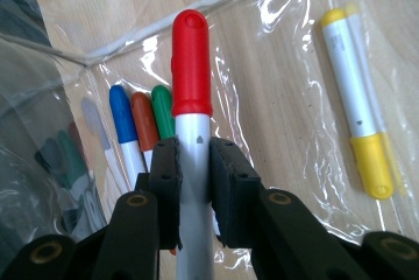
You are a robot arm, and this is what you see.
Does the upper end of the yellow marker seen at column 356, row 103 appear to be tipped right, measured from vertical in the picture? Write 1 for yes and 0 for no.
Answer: 0
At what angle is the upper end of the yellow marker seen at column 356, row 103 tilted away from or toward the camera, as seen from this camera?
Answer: toward the camera by 3°
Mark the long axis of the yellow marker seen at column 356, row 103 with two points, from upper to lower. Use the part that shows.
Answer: column 332, row 10 and column 381, row 199
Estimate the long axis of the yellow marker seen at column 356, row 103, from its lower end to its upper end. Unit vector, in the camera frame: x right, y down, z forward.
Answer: x=-0.25, y=-0.97, z=-0.05
